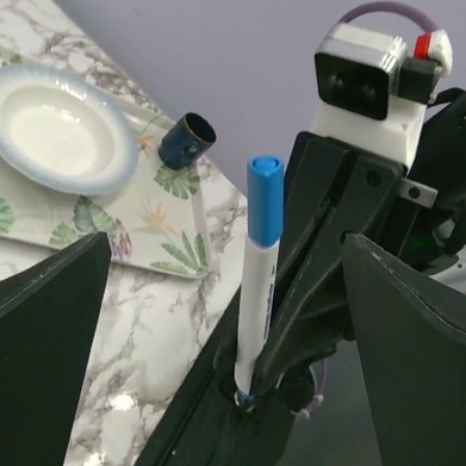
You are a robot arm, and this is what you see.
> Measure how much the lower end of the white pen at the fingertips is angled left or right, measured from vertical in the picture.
left by 6°
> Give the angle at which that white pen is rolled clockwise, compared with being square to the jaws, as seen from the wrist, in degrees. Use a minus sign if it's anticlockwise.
4
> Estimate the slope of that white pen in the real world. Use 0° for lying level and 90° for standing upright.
53°
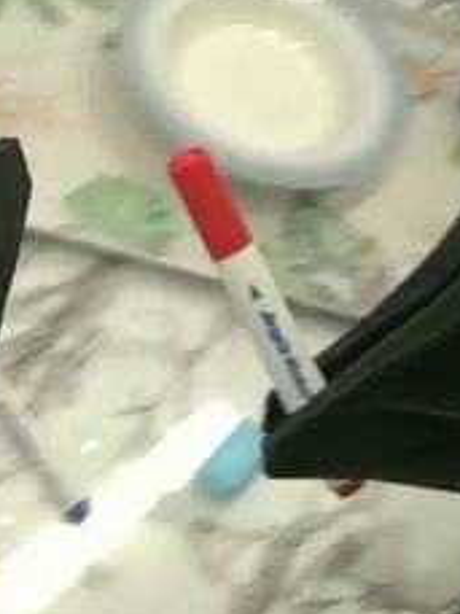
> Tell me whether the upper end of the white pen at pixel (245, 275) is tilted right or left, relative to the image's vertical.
left
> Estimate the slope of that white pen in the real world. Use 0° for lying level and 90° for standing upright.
41°
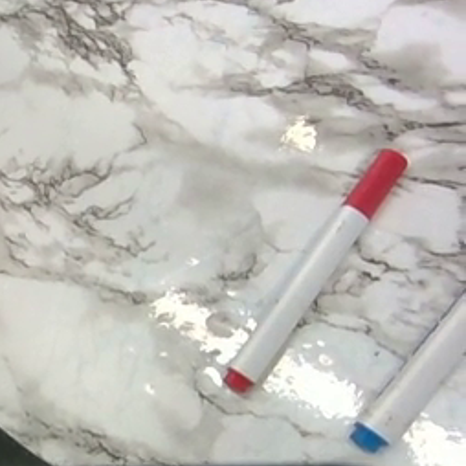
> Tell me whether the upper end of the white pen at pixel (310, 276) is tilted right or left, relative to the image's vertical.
right
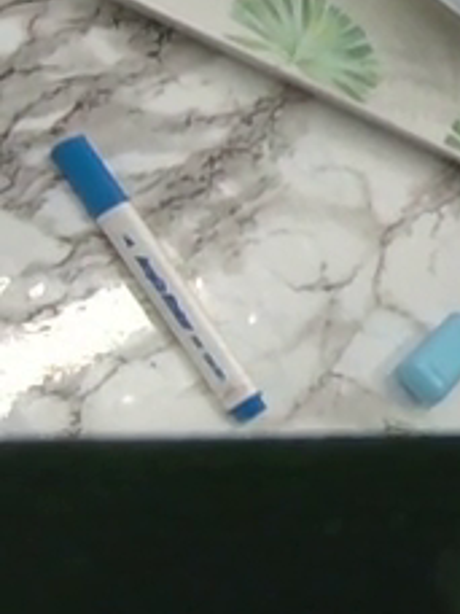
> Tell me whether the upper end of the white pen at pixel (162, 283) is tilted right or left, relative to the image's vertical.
left
